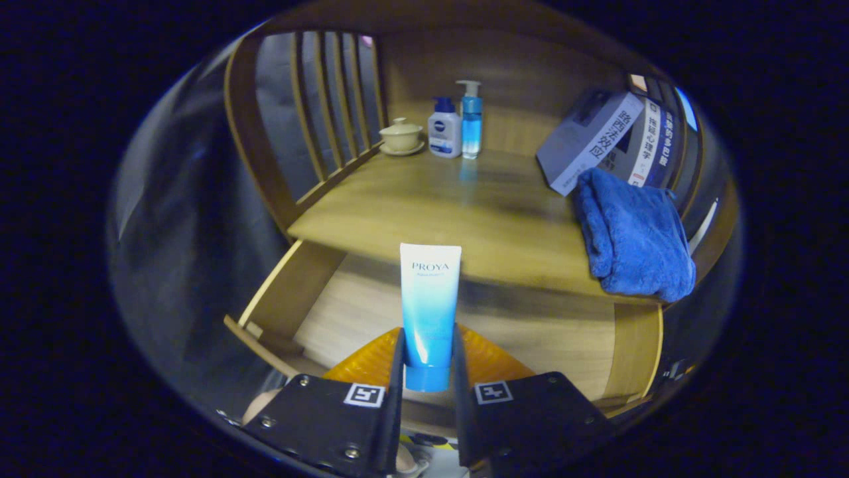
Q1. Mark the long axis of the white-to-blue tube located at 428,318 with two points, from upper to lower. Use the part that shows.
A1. 431,243 and 424,391

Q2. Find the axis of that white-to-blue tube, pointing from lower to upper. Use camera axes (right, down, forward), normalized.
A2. (0.04, -0.99, 0.10)

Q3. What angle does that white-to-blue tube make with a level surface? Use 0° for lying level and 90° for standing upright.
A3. 36 degrees.

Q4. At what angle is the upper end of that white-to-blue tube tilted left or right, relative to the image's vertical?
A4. 3 degrees right.

